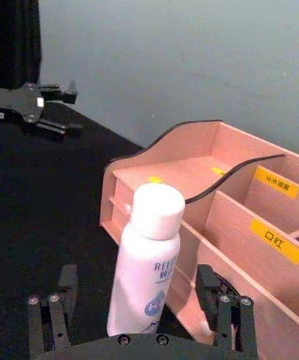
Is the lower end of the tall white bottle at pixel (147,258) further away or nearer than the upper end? further away
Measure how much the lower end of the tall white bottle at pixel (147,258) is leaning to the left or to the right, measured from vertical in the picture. left by 10°
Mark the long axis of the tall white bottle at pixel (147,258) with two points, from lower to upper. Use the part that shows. (132,341) and (160,183)
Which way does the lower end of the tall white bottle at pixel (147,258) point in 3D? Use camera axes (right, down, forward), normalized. (-0.14, 0.91, 0.40)
